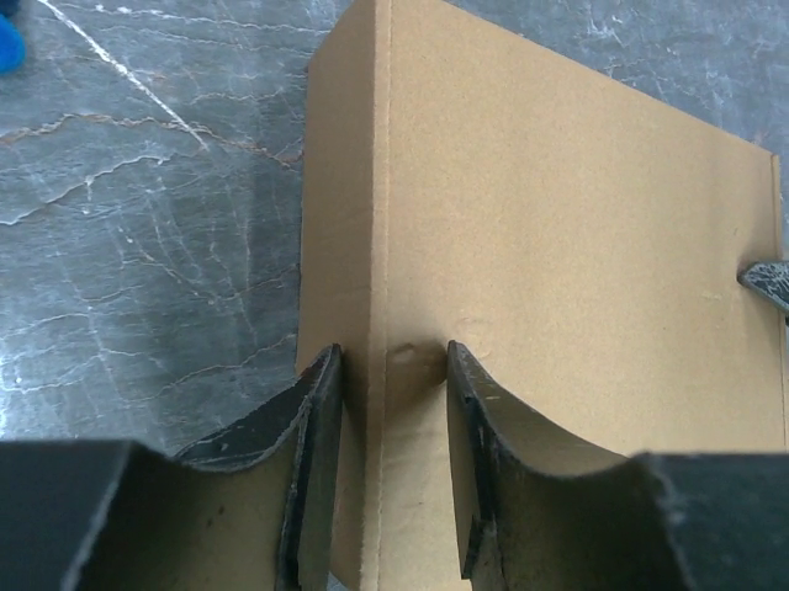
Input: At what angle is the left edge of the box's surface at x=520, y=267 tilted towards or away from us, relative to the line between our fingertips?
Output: 31 deg towards us
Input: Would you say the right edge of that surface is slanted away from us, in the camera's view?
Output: yes
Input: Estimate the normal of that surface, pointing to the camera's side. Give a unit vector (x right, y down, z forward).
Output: (0.50, -0.06, -0.86)
